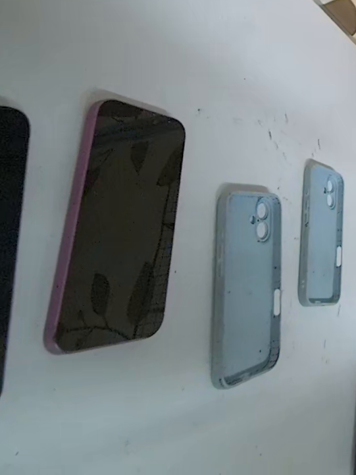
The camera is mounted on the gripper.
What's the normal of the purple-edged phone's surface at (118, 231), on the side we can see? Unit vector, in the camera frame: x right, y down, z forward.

[0.71, -0.07, -0.70]

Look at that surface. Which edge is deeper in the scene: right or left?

The right edge

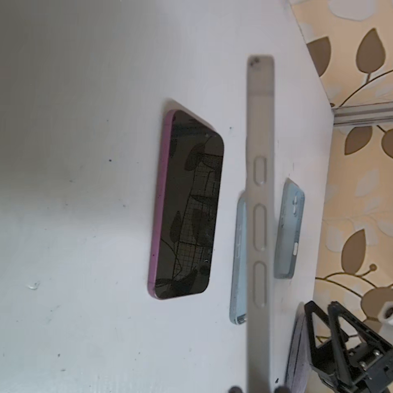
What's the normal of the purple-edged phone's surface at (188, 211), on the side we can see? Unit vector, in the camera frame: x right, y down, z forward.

[0.75, 0.03, -0.66]

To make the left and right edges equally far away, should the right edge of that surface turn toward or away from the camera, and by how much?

Turn it 47 deg toward the camera

